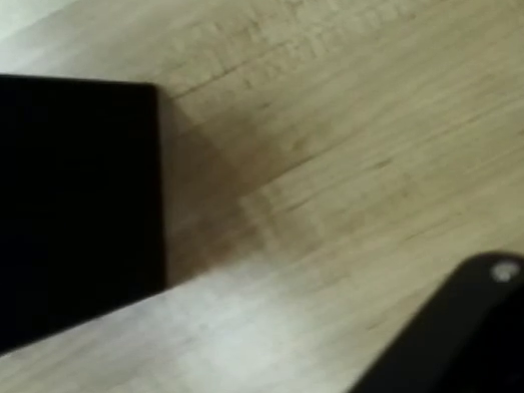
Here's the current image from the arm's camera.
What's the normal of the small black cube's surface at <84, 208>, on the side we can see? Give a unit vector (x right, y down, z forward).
x=0.91, y=-0.03, z=-0.42
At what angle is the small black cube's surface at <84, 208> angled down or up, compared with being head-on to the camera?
up by 3 degrees
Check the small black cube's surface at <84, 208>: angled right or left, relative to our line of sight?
right
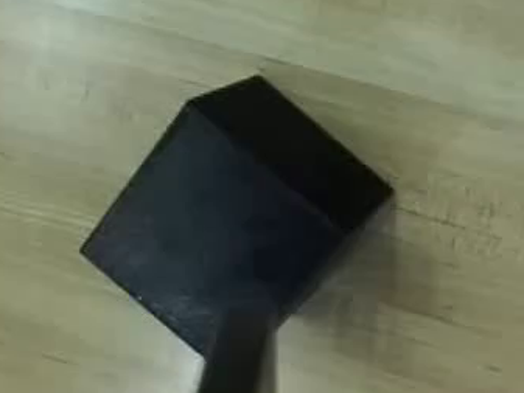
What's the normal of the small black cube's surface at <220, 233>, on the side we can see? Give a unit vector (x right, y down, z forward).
x=-0.34, y=0.22, z=-0.92
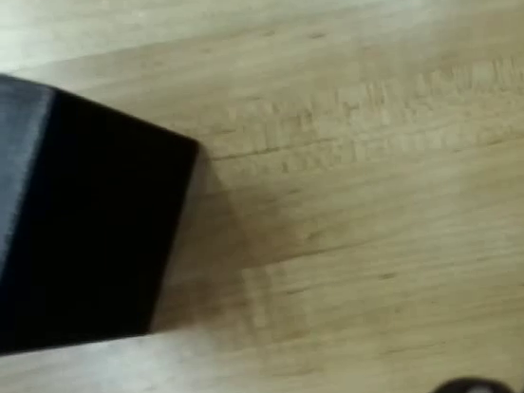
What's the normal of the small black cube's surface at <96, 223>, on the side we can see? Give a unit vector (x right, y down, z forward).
x=0.90, y=0.22, z=-0.39
